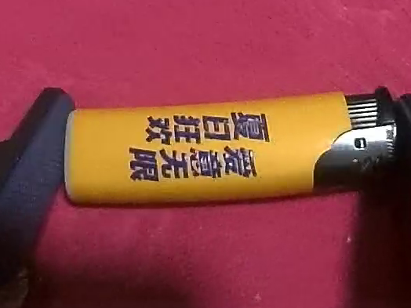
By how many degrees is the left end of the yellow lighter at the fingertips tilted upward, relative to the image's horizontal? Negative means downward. -7
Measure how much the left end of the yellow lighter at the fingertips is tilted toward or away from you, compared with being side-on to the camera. 3 degrees toward
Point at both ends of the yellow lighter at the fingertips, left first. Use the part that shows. (63, 164) and (396, 126)
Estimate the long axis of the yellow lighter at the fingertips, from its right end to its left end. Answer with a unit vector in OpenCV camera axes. (-0.99, 0.11, 0.01)
